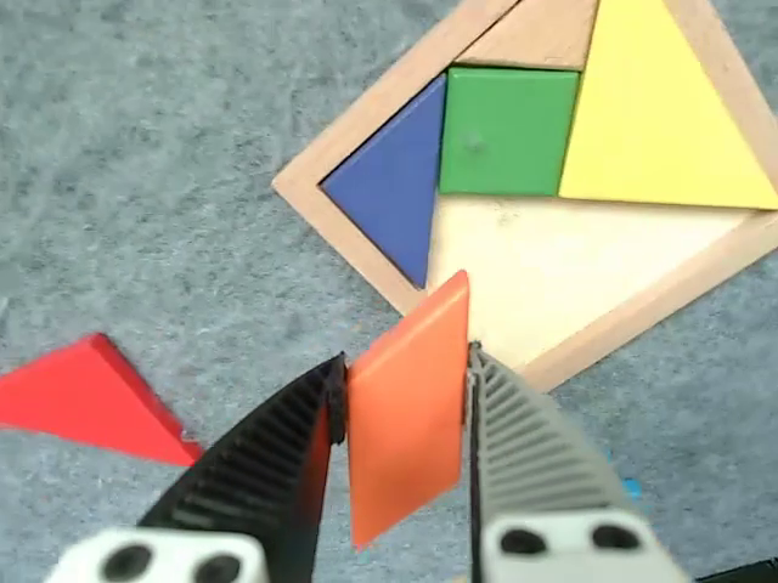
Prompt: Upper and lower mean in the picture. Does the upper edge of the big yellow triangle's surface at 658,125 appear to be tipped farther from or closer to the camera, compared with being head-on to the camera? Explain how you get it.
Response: Normal (right, down, forward): x=0.00, y=0.46, z=-0.89
Result: Closer.

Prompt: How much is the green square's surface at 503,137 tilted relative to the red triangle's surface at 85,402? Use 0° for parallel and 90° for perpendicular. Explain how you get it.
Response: Normal (right, down, forward): x=-0.03, y=0.47, z=-0.88
Other normal: x=-0.02, y=0.48, z=-0.88
Result: 1°.

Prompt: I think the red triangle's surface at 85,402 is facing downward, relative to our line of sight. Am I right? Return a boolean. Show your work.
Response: Normal (right, down, forward): x=-0.02, y=0.48, z=-0.88
Result: True

